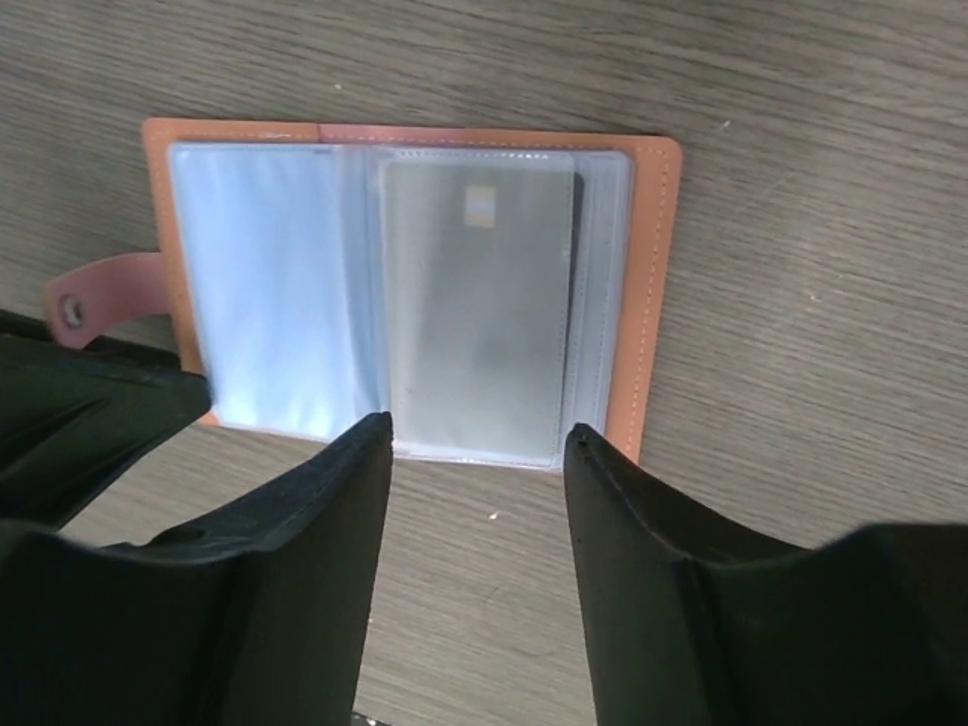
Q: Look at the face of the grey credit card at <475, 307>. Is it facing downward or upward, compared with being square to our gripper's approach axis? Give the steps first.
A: Normal (right, down, forward): (-0.18, 0.34, -0.92)
Fingers: (0.01, -0.77, 0.64)
Result: up
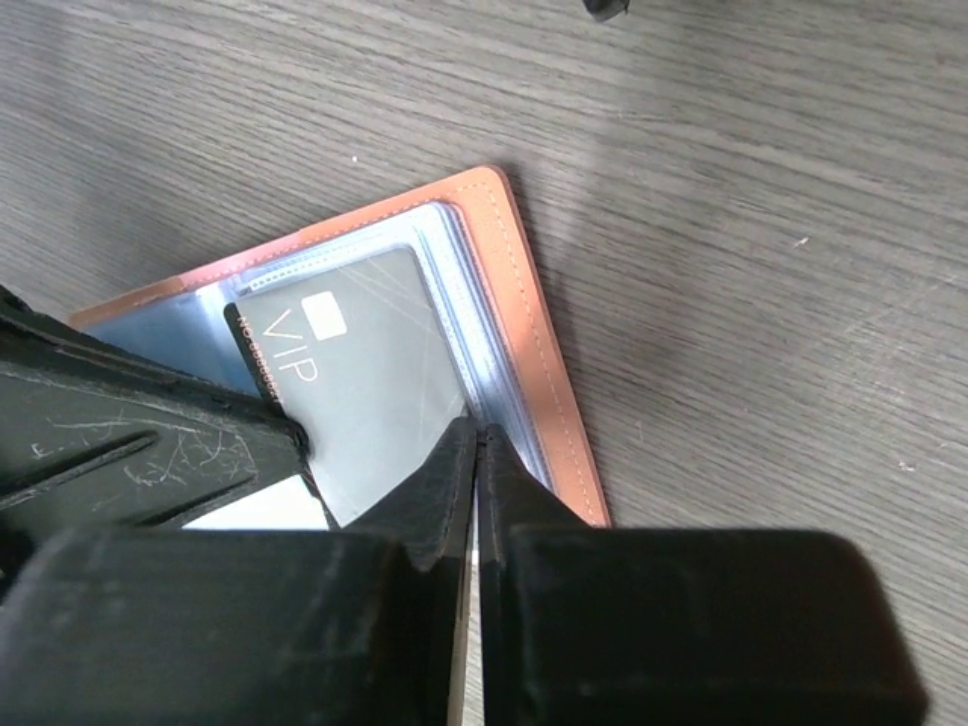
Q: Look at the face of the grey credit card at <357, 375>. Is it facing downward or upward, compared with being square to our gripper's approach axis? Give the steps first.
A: Normal (right, down, forward): (-0.30, 0.35, -0.89)
Fingers: (0.01, -0.77, 0.64)
Result: up
